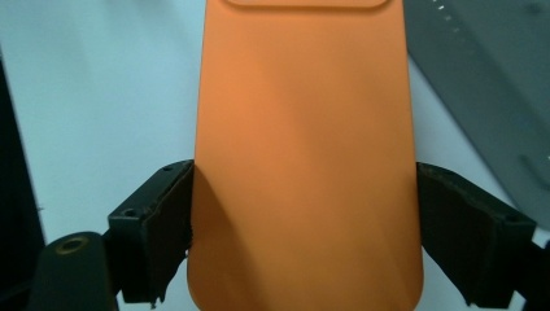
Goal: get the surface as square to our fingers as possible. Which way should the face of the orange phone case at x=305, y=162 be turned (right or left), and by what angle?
Turn it 2 degrees right.

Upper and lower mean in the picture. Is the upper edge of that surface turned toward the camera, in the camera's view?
Nope.

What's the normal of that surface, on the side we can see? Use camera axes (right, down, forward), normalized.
x=-0.02, y=-0.19, z=-0.98

